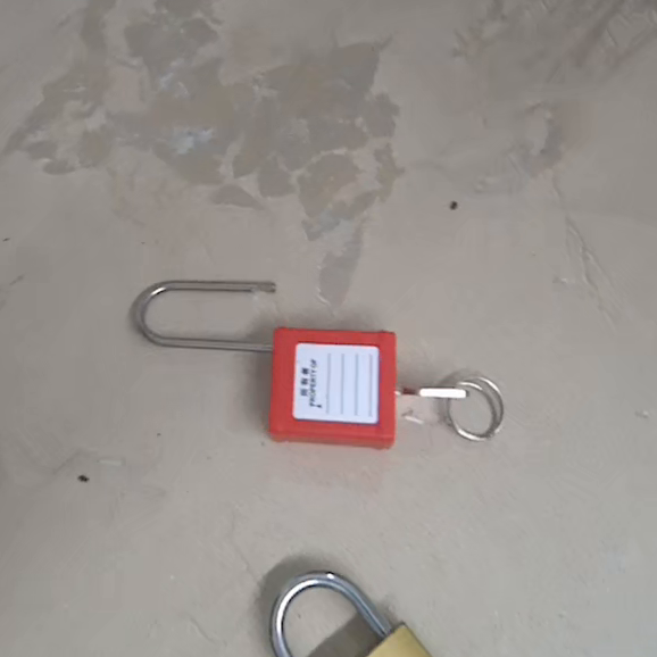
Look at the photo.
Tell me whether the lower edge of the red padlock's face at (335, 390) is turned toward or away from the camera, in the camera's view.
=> toward
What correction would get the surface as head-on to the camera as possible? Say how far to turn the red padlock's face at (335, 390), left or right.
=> turn it left by 1°
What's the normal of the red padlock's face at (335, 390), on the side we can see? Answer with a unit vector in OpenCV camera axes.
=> x=0.00, y=-0.30, z=-0.96
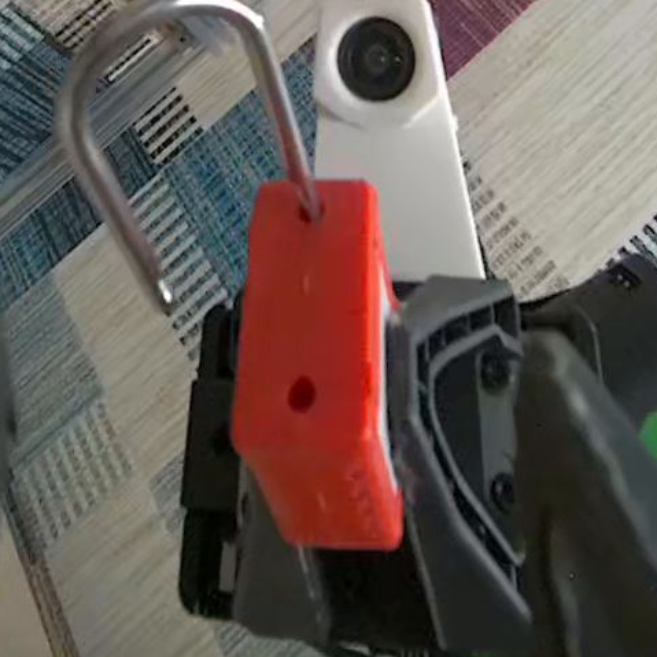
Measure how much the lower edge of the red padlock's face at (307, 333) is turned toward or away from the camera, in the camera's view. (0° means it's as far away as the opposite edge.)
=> toward by 23°
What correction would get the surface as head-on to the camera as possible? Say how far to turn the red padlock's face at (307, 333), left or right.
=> turn it right by 4°
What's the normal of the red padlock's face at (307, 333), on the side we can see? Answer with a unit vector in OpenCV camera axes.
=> x=-0.05, y=-0.39, z=-0.92
